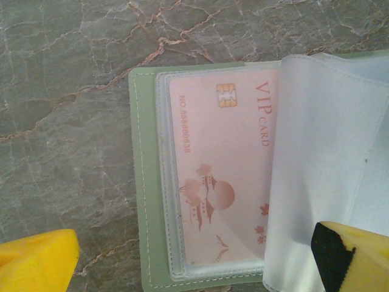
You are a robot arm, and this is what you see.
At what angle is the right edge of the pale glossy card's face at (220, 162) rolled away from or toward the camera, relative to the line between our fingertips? 2 deg away.
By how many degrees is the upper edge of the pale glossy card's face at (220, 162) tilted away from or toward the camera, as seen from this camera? 3 deg away.
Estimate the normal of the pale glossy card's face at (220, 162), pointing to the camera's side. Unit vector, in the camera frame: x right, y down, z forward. (0.03, -0.12, -0.99)
